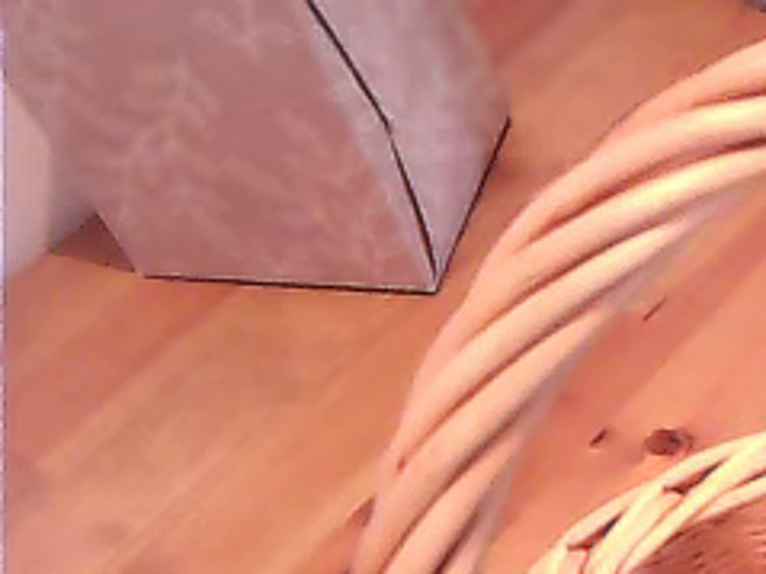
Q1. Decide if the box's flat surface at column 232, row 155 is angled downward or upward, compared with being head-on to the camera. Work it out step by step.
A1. Normal (right, down, forward): [-0.33, 0.71, -0.62]
Result: Down.

